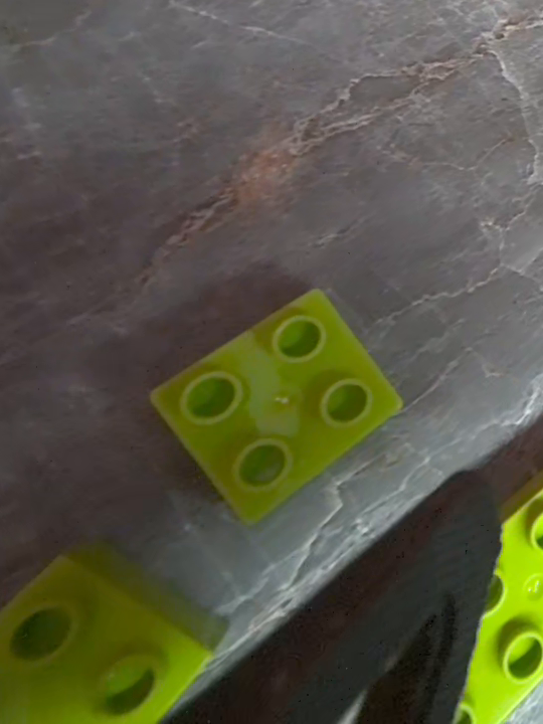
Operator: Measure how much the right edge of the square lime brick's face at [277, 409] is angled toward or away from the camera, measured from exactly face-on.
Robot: 6 deg toward
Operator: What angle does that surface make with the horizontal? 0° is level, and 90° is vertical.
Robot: 0 deg
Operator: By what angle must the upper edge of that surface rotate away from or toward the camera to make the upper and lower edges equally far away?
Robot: 0 deg
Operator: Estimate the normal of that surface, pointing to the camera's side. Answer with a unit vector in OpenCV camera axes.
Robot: (-0.12, -0.04, -0.99)
